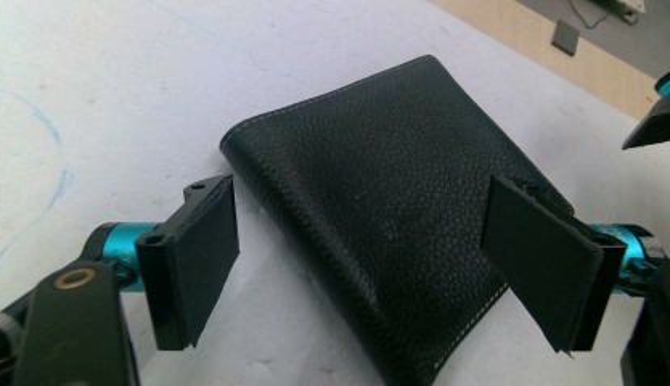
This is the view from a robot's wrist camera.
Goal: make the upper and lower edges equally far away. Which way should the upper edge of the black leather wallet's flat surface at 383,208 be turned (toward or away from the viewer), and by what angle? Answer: turn it 27 deg toward the viewer
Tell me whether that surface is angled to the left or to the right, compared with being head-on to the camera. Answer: right
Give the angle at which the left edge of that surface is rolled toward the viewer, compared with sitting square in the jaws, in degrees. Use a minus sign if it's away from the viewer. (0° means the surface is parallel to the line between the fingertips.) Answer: 17
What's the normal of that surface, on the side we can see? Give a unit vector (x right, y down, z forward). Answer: x=0.31, y=-0.45, z=-0.84
